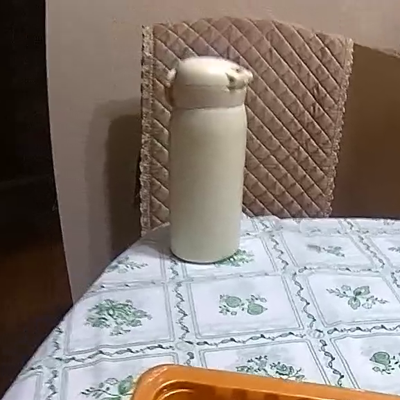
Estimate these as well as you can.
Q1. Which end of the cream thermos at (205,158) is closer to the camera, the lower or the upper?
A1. upper

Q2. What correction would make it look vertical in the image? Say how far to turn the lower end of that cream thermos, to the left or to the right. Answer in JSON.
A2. {"turn": "none", "degrees": 0}

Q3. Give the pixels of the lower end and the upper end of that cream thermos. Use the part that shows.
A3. (206,263) and (206,56)

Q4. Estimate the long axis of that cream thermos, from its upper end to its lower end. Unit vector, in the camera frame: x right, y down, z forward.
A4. (0.03, 0.92, 0.39)

